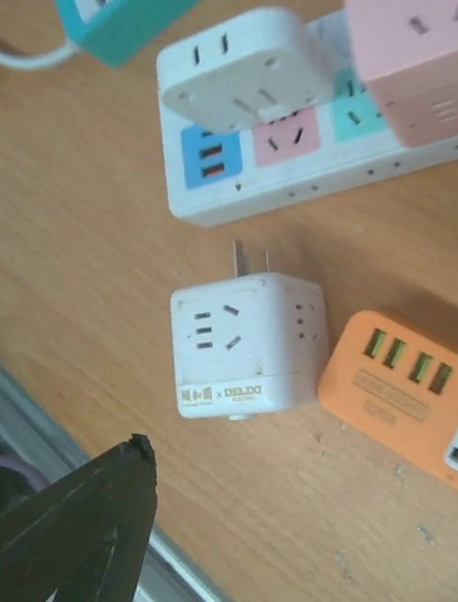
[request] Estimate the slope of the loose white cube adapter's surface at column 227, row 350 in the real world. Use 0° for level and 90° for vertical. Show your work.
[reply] Normal (right, down, forward): [-0.54, -0.09, -0.84]
Up: [-0.55, -0.08, -0.83]
Result: 1°
